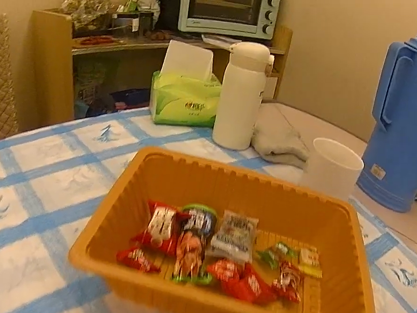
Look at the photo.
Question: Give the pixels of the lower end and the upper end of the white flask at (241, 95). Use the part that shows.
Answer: (229, 148) and (252, 42)

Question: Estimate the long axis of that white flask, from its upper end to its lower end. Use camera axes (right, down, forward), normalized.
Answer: (-0.18, 0.87, 0.46)

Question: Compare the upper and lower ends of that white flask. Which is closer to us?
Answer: The upper end

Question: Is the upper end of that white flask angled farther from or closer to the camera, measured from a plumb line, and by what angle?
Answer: Farther from the camera by 1 deg

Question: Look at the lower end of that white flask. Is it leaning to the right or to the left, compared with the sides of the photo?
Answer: To the left

